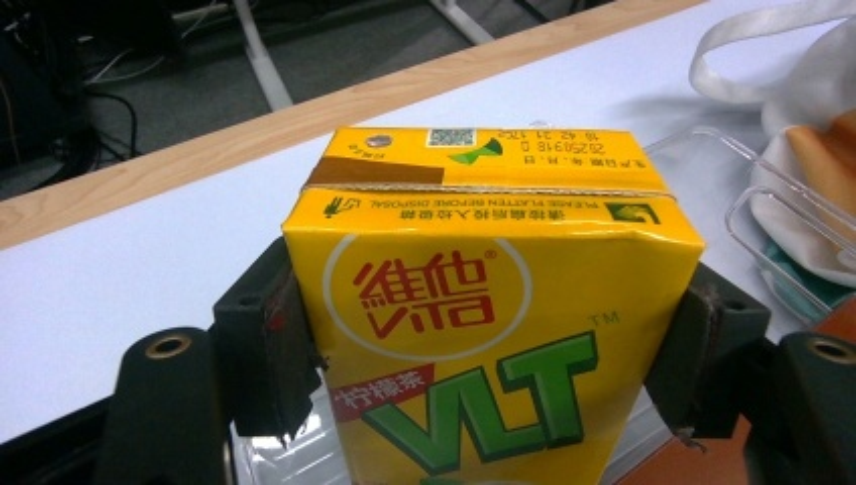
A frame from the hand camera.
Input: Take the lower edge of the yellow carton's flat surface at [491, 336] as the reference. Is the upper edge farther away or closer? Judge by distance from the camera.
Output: Closer.
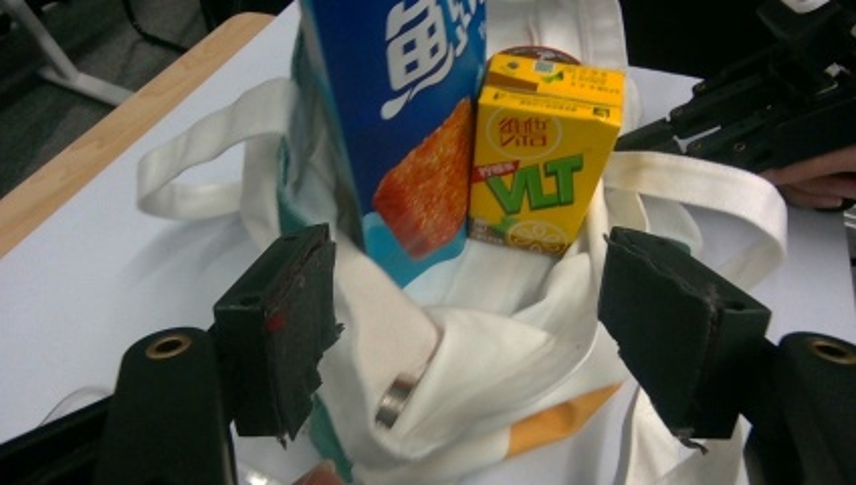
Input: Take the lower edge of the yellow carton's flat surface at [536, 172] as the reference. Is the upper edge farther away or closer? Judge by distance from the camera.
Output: Closer.
